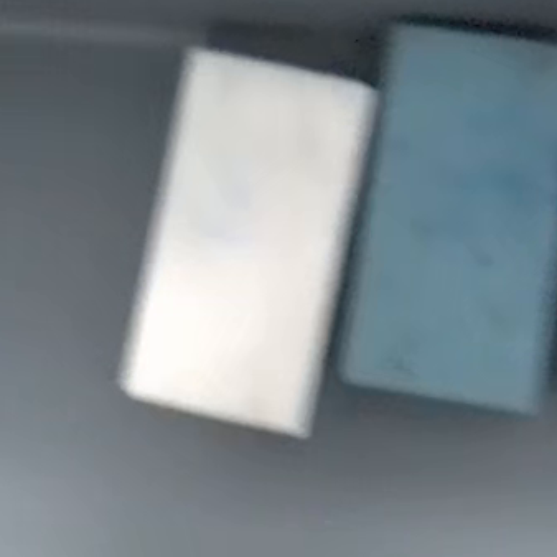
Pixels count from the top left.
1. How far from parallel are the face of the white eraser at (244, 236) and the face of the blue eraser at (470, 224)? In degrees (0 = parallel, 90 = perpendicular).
2°
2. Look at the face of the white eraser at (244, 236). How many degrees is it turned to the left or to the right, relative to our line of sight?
to the right by 3°
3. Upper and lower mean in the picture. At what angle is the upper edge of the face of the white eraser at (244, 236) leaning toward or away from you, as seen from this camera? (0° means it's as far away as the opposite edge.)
away from me by 4°
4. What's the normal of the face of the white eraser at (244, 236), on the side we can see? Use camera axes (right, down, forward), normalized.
(0.07, -0.04, -1.00)
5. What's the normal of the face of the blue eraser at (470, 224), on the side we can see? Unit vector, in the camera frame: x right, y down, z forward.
(0.06, -0.06, -1.00)
